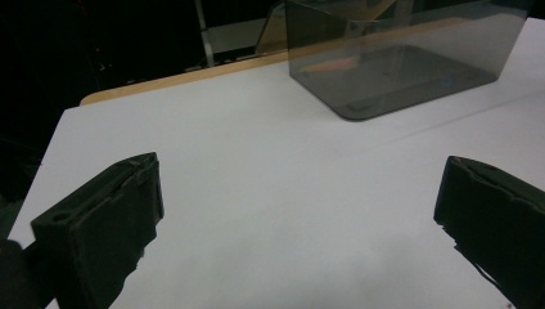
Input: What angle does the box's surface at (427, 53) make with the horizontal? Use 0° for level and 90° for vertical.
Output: 90 degrees
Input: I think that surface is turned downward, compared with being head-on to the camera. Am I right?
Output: Yes
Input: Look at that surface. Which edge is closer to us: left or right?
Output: Left
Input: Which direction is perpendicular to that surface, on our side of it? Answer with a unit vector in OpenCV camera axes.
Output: (0.36, 0.56, -0.74)
